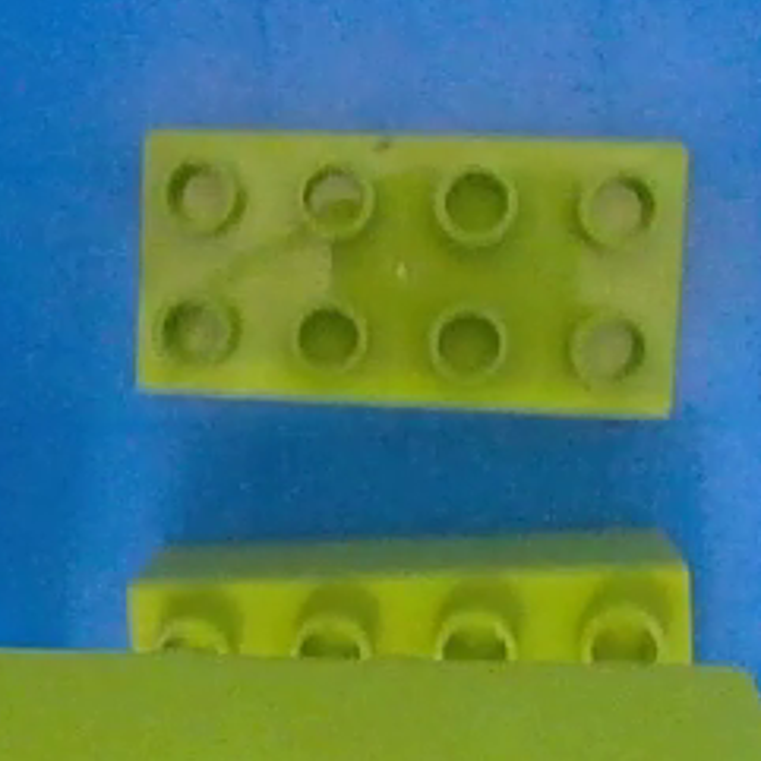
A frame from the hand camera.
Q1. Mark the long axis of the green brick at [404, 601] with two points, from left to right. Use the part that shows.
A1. [130, 599] and [691, 602]

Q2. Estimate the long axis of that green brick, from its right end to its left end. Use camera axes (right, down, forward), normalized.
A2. (-1.00, 0.01, -0.02)

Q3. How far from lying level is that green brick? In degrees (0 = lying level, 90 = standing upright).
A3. 4°

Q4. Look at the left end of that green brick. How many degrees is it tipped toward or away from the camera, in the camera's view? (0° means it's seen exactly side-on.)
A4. toward by 2°

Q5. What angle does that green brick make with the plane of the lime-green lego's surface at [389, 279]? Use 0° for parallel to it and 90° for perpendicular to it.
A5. 4°

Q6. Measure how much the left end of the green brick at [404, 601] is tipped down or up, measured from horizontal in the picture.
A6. 0°

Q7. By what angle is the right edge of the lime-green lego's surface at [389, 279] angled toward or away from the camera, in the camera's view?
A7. toward by 2°

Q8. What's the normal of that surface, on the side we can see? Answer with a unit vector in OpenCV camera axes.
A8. (-0.05, 0.10, -0.99)

